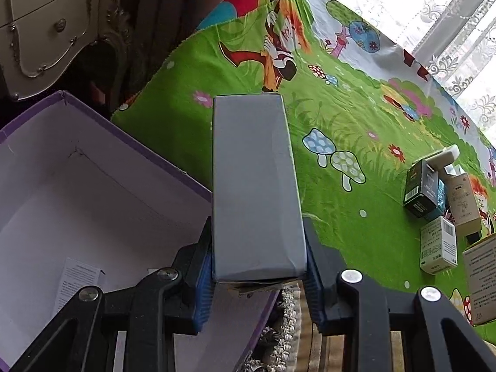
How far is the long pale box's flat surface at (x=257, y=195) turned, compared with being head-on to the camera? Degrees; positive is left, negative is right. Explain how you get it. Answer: Normal (right, down, forward): x=0.02, y=-0.43, z=-0.90
Result: -3
